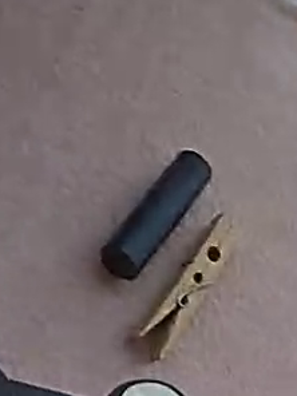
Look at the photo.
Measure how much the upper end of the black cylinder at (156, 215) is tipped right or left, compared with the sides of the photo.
38 degrees right

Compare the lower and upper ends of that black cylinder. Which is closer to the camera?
Lower

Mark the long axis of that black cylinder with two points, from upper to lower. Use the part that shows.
(201, 156) and (110, 272)

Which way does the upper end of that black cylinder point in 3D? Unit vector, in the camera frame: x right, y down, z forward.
x=0.54, y=-0.65, z=0.53

